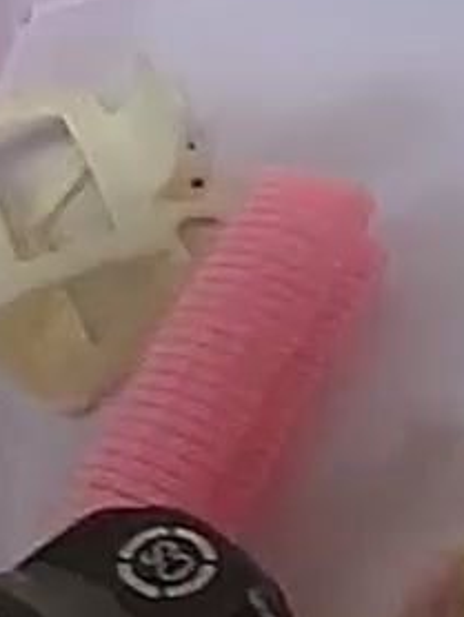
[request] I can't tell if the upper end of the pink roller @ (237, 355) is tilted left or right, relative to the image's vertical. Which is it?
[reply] Right
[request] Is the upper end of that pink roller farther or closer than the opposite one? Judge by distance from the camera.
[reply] Farther
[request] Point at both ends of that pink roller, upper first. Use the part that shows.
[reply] (345, 179) and (136, 536)
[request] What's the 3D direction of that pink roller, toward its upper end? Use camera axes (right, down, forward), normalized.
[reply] [0.48, -0.80, 0.36]
